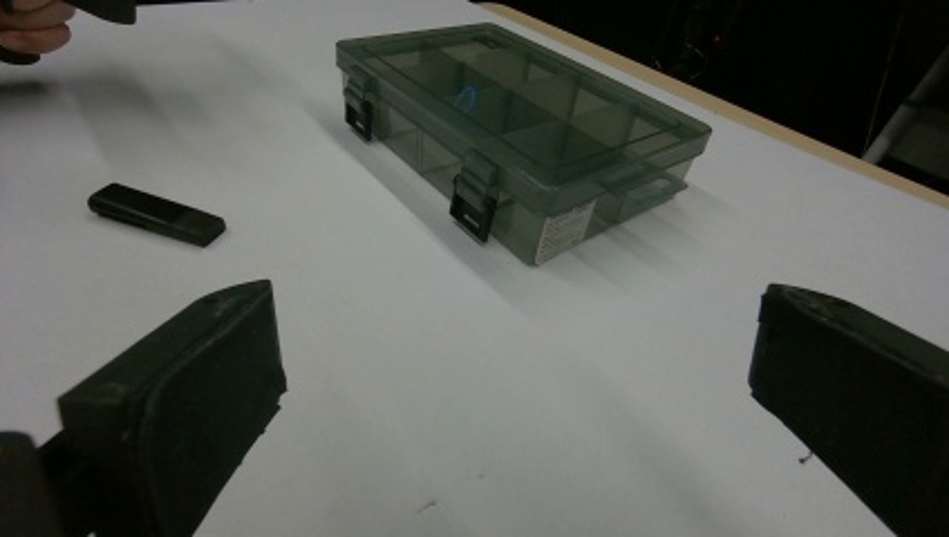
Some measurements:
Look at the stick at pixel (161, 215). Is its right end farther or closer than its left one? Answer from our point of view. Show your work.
Ends: right (222, 235); left (91, 192)
Axis, left to right (right, down, forward): x=0.95, y=0.30, z=-0.11
Result: closer

